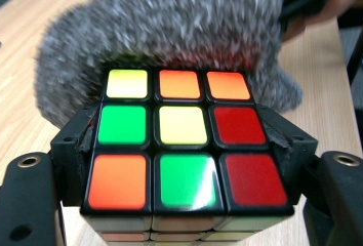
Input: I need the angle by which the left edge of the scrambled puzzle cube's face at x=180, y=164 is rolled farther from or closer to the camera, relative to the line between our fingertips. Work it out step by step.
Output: Normal (right, down, forward): x=0.12, y=-0.63, z=-0.77
Line between the fingertips: x=0.99, y=0.00, z=0.11
Result: 2 degrees closer
